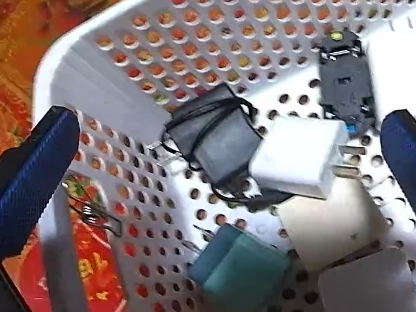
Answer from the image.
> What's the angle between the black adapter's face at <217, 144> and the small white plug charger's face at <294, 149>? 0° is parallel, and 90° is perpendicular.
26°
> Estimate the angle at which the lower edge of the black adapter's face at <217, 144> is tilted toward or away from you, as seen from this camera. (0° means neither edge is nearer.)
toward me by 7°
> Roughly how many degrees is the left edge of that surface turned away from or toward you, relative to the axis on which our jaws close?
away from me by 6°
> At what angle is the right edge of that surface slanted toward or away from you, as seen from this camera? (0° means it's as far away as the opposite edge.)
toward me by 7°
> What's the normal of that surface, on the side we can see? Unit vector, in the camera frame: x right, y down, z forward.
x=-0.15, y=-0.09, z=-0.98
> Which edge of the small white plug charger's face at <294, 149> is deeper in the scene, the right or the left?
the left edge
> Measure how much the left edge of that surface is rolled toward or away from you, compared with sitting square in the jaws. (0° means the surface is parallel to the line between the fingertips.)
away from me by 23°
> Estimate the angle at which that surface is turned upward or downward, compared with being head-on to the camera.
upward by 25°
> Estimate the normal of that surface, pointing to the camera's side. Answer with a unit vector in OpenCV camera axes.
x=-0.43, y=-0.41, z=-0.81
